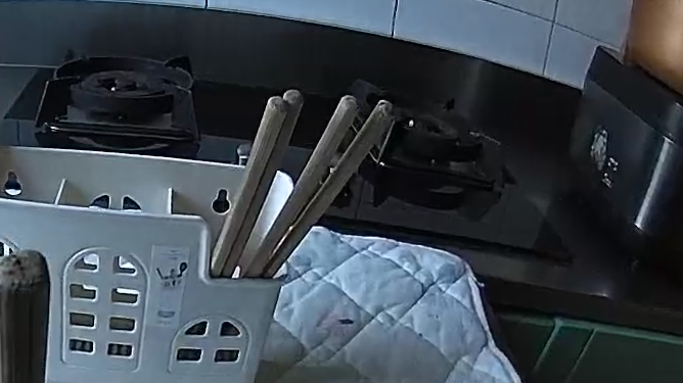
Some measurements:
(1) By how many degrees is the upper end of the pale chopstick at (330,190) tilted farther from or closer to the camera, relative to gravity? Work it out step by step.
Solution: Ends: upper (391,103); lower (264,275)
Axis, lower to upper (right, down, forward): [0.44, -0.54, -0.71]
Up: [0.23, -0.88, -0.41]
Result: 25° closer
